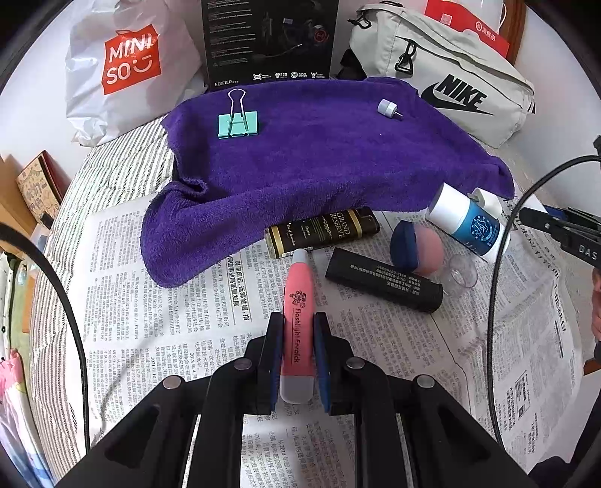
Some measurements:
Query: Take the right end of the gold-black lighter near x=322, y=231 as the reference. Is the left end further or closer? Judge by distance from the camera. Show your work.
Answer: Ends: left x=266, y=245; right x=378, y=218
Axis, right to left (right, down, forward): x=-0.95, y=0.24, z=-0.21
Result: closer
